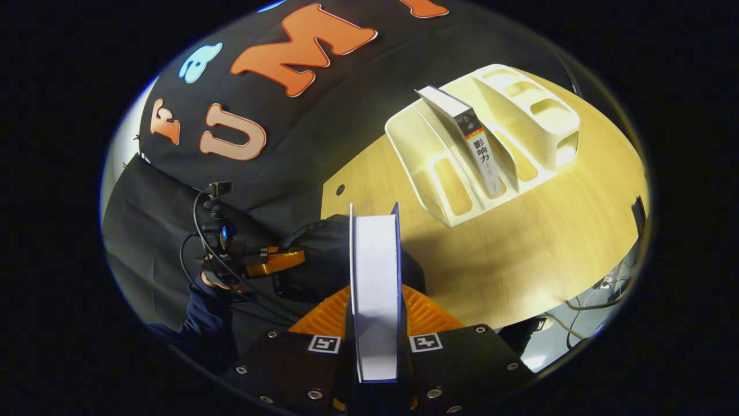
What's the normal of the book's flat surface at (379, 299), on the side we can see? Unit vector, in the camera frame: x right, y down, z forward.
(-0.03, -0.40, -0.92)
